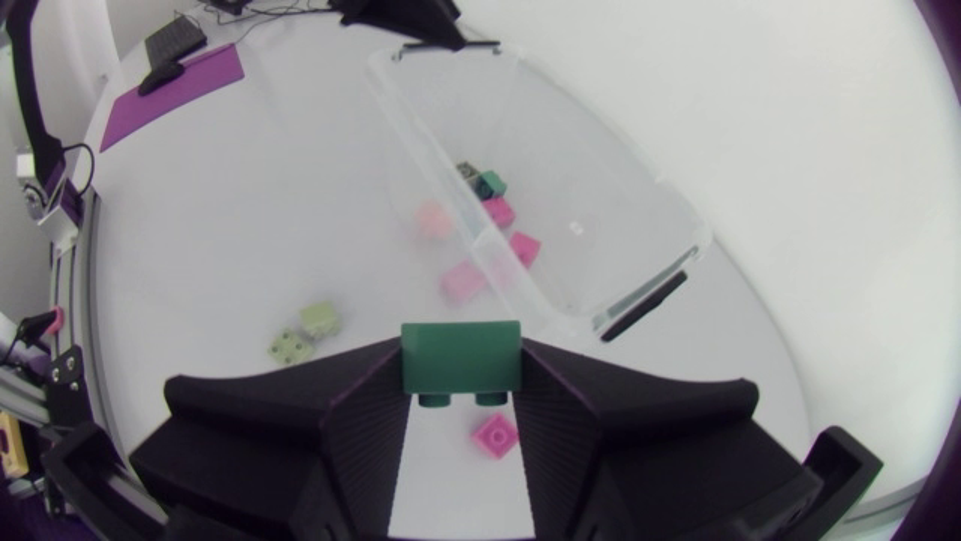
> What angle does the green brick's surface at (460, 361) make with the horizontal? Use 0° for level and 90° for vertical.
25°.
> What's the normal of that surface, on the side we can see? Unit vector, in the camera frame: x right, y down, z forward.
x=0.04, y=-0.12, z=-0.99
